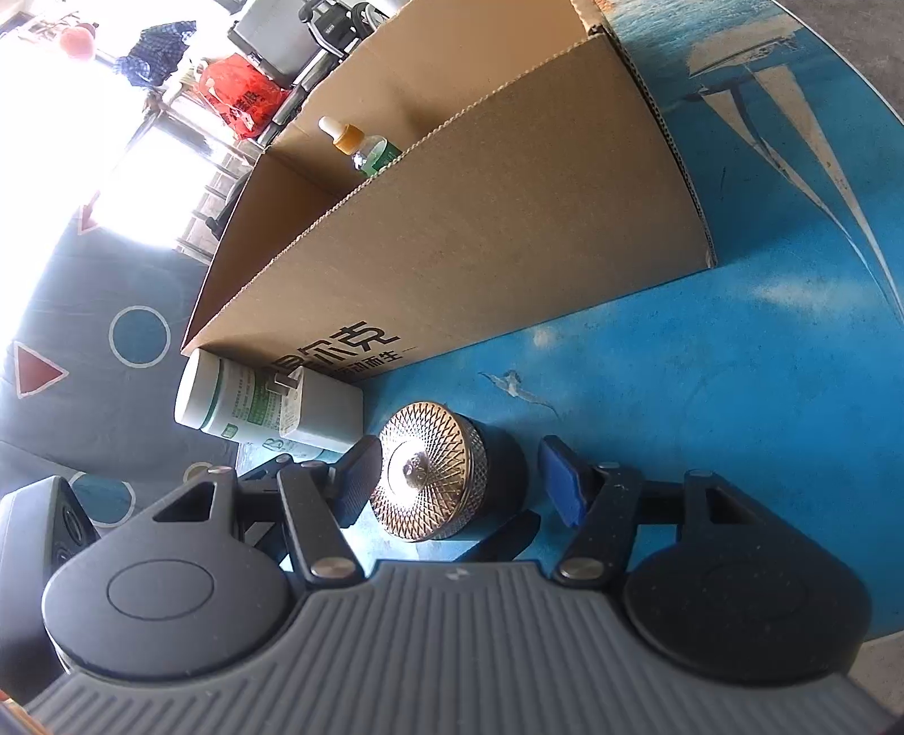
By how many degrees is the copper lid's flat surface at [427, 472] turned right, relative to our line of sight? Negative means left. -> -36
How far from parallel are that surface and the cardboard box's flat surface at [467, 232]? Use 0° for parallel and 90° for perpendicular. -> 88°
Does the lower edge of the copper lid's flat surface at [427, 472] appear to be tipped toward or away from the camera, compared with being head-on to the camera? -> Toward
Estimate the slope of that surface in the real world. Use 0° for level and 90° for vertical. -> 8°
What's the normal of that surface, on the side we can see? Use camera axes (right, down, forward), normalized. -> x=-0.54, y=-0.36, z=-0.76
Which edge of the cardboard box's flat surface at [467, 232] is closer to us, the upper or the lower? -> Upper
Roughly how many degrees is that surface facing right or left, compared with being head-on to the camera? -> 0°
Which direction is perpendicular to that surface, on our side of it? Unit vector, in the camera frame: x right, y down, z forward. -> x=-0.02, y=0.93, z=-0.37
